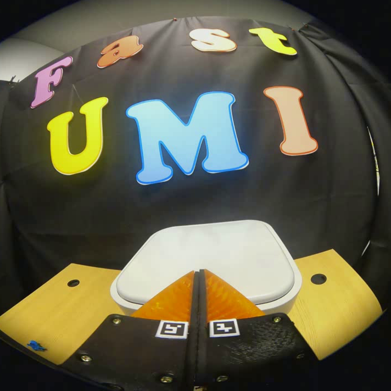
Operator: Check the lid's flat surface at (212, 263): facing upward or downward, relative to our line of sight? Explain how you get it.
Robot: Normal (right, down, forward): x=-0.09, y=-0.96, z=-0.26
Result: upward
